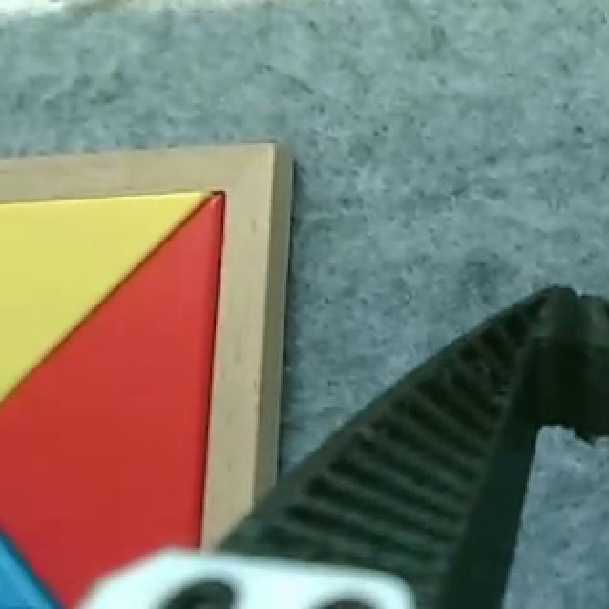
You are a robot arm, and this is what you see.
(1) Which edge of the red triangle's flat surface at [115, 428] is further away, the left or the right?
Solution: the left edge
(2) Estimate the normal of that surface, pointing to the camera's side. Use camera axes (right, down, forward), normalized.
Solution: [-0.37, -0.08, -0.92]
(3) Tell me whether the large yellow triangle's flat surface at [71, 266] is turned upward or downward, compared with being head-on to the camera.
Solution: upward
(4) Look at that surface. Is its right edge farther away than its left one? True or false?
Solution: false
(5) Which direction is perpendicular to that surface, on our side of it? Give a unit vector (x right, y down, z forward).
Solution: [-0.40, -0.10, -0.91]
